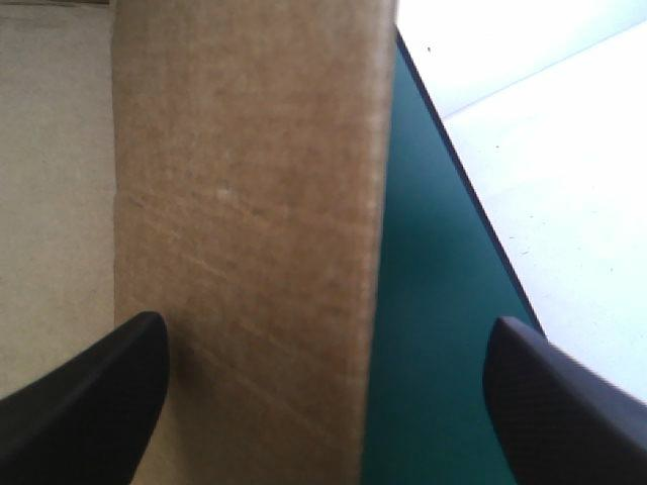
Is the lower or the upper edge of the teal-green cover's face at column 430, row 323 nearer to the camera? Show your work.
Normal (right, down, forward): x=0.00, y=0.23, z=-0.97
Result: upper
